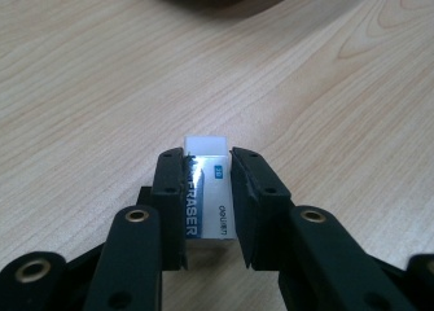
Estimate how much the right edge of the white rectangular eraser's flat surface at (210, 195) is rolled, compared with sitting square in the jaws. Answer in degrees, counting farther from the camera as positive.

3

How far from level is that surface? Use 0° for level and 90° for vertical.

4°

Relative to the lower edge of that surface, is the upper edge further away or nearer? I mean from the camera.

Further away

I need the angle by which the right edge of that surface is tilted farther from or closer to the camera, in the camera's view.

9° farther

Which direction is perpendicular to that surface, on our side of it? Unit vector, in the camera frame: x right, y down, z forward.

x=0.17, y=-0.50, z=-0.85

